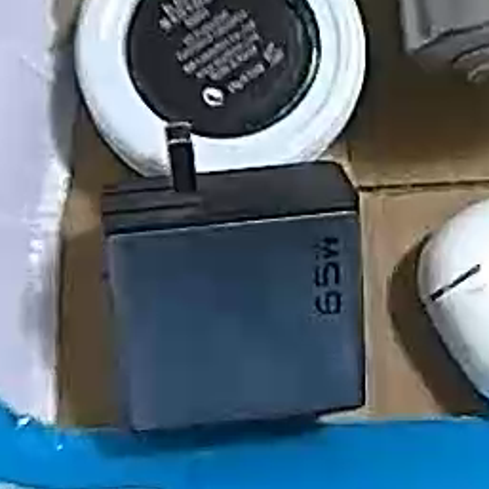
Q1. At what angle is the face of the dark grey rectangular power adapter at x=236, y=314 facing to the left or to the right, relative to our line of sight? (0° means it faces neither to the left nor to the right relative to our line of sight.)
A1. 1 deg to the right

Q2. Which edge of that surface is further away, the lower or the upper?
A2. the lower edge

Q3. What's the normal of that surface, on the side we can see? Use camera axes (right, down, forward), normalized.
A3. (0.02, 0.28, -0.96)

